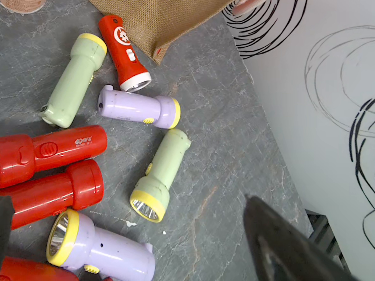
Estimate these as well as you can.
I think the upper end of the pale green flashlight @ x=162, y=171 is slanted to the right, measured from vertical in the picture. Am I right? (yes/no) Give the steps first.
Ends: upper x=180, y=130; lower x=143, y=217
Result: yes

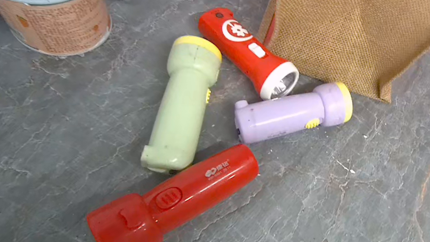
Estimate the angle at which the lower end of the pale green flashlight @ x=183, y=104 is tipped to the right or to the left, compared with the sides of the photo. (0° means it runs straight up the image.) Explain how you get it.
Ends: lower x=166, y=172; upper x=200, y=37
Result: left by 14°

